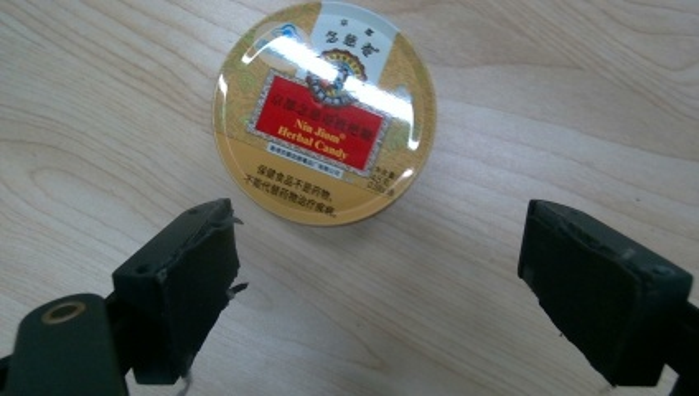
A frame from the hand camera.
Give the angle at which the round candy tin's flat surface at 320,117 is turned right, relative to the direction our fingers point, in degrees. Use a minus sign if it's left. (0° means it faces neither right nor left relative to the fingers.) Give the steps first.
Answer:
Normal (right, down, forward): [0.00, 0.01, -1.00]
Fingers: [-0.01, -0.31, 0.95]
Result: 0
